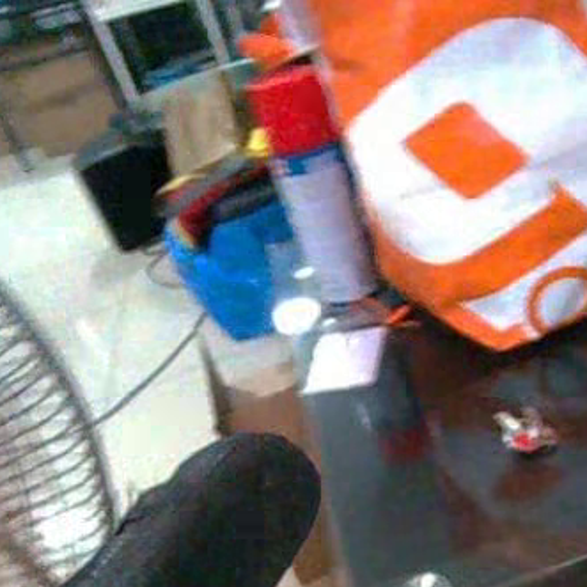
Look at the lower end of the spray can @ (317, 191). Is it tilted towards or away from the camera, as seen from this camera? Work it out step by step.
Ends: lower (353, 301); upper (278, 69)
Axis, upper to lower (right, down, forward): [0.30, 0.81, 0.50]
Result: Away from the camera.
